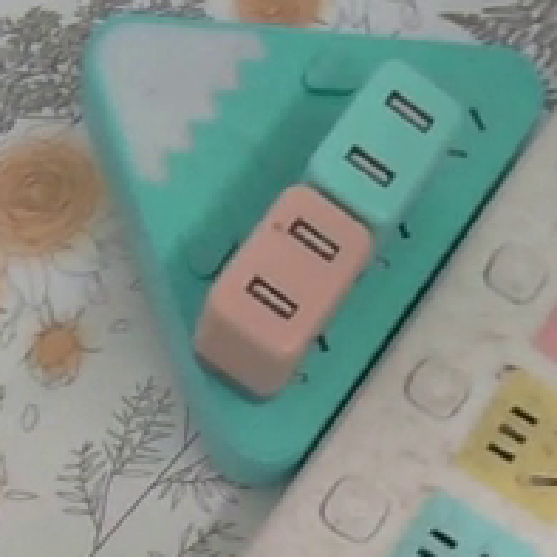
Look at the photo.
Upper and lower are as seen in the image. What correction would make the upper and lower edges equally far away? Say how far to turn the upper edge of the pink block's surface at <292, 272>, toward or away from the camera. turn it 22° toward the camera
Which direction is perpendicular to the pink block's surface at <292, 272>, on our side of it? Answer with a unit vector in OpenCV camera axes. x=0.12, y=-0.37, z=-0.92
